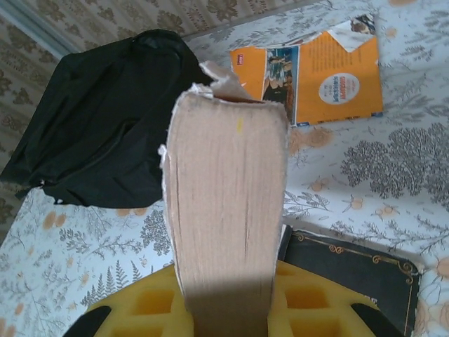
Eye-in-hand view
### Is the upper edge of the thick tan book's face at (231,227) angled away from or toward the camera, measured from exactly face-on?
Toward

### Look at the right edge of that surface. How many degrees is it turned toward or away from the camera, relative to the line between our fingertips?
0°

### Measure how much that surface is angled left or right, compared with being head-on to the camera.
1° right

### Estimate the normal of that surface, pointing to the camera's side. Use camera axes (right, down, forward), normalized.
x=0.00, y=0.32, z=-0.95

